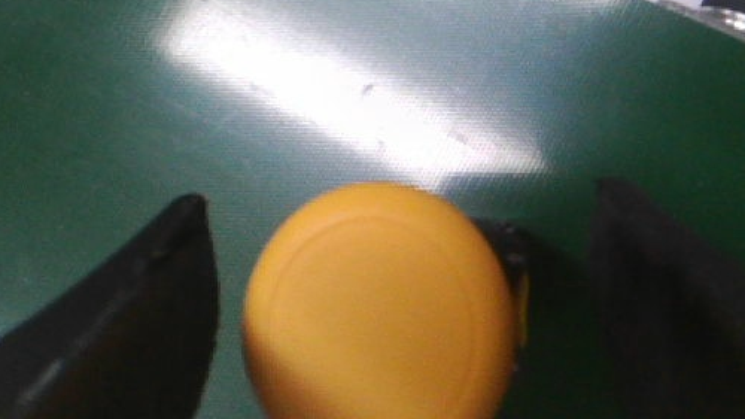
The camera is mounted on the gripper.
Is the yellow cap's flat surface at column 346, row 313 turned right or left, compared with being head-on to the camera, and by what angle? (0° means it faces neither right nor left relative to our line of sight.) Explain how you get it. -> Normal (right, down, forward): [-0.26, -0.12, -0.96]
Result: 17° left
